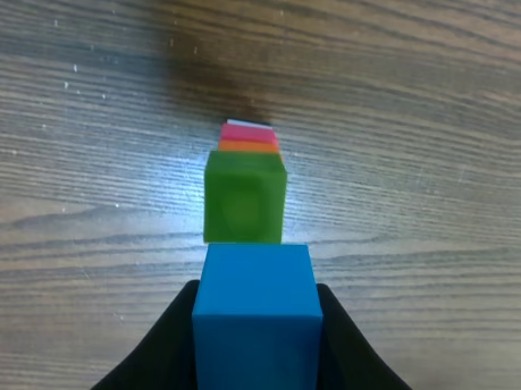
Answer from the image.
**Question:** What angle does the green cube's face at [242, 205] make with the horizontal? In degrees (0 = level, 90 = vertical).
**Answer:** 2°

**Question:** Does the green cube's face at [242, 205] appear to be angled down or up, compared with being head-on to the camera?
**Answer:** down

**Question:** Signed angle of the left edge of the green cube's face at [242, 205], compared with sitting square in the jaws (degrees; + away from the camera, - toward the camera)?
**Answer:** -2

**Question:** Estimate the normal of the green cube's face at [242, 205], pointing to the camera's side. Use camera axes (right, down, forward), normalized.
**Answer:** x=0.03, y=0.31, z=-0.95

